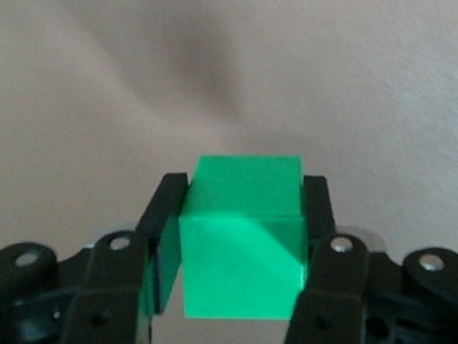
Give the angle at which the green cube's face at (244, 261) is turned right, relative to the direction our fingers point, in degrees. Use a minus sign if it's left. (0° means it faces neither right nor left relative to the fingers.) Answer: -4
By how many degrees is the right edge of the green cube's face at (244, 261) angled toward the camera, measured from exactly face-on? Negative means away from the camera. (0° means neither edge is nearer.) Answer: 9
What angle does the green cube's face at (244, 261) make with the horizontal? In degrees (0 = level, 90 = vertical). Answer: 7 degrees.
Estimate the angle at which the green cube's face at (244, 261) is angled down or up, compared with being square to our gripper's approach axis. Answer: Down by 4 degrees.
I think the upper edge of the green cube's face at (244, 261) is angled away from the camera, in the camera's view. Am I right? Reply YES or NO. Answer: NO
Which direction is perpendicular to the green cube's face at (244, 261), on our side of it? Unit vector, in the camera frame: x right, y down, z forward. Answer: (-0.16, 0.41, -0.90)
